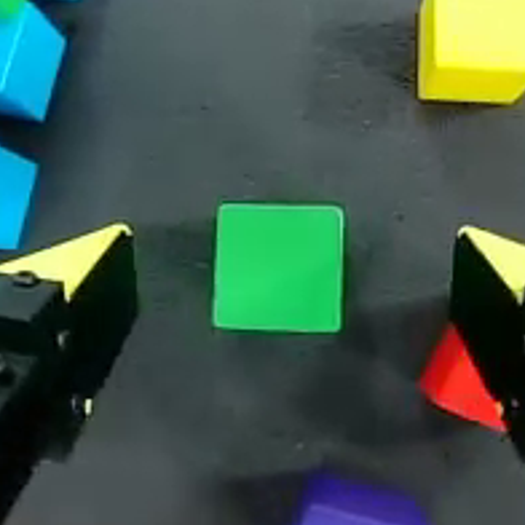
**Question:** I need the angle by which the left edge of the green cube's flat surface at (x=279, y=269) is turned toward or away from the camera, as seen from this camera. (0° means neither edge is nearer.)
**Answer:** 5 degrees away from the camera

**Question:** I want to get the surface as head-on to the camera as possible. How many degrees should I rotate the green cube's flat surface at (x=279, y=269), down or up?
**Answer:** turn it 1 degree down

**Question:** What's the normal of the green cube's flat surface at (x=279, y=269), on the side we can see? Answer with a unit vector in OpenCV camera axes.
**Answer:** x=-0.11, y=-0.02, z=-0.99

